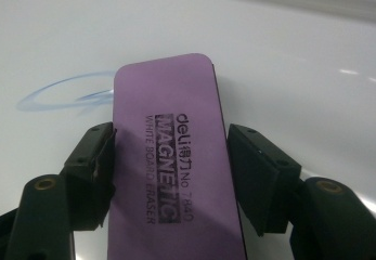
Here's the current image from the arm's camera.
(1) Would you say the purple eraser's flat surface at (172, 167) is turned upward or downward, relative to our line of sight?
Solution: upward
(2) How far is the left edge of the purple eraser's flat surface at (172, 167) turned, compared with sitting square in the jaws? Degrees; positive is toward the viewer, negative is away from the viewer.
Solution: -12
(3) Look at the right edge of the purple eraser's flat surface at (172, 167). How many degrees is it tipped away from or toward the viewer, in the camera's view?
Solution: toward the viewer by 5°
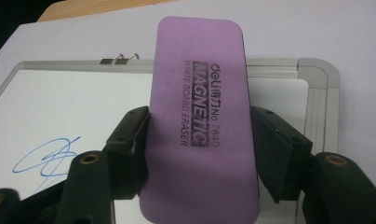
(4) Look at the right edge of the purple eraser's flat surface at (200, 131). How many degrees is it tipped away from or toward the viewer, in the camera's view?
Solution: away from the viewer by 5°
